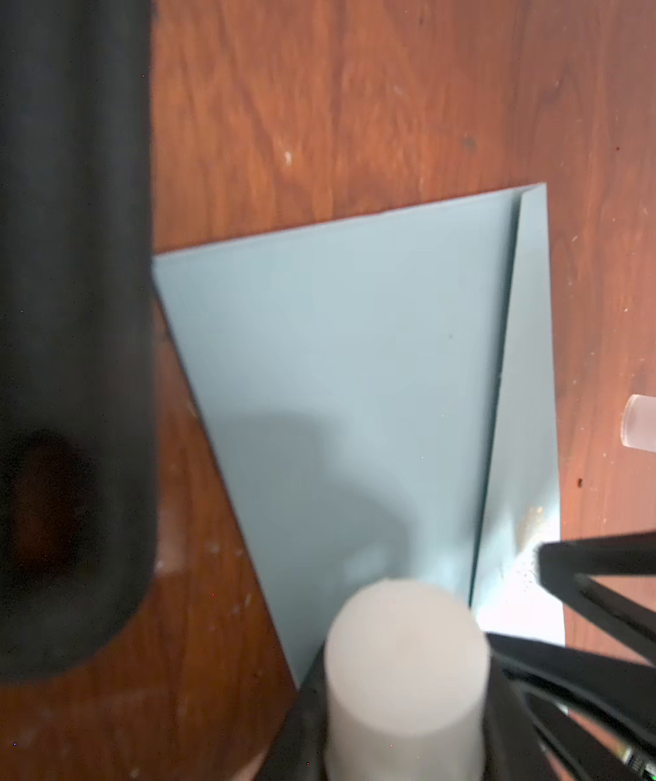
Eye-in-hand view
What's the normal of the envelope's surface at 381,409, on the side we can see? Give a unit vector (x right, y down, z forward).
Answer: x=0.57, y=0.12, z=-0.81
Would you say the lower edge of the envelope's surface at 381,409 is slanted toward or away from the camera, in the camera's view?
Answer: Away.
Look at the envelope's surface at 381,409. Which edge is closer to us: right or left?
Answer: Left.
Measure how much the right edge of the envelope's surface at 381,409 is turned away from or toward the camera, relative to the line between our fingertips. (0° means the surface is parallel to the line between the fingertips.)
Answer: Away by 44 deg.
